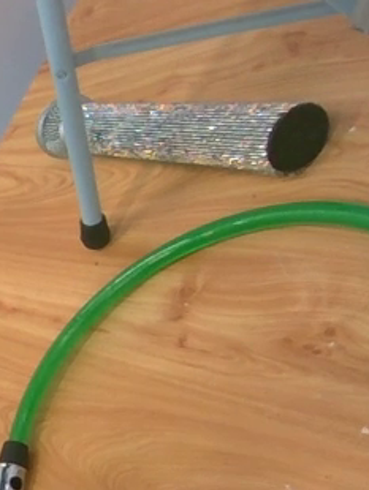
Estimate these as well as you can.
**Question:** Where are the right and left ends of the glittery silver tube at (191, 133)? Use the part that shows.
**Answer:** (325, 141) and (78, 126)

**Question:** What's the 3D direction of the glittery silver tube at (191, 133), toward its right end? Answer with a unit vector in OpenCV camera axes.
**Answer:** (0.68, 0.24, -0.70)

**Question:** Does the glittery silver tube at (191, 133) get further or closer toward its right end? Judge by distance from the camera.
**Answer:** Closer.

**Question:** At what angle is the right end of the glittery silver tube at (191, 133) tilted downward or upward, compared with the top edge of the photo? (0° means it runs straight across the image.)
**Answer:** Downward by 4°.

